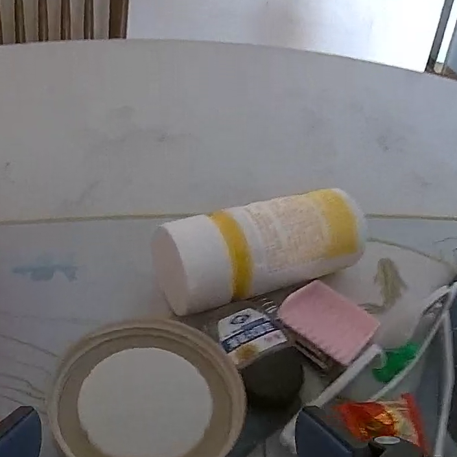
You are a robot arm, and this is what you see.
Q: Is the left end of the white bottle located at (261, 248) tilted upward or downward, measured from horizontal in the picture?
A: down
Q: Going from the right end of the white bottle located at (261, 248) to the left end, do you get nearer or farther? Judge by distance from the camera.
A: nearer
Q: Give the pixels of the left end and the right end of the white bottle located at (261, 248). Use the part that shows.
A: (157, 280) and (364, 217)
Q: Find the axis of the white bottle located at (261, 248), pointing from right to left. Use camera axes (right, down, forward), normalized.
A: [-0.88, 0.25, -0.41]
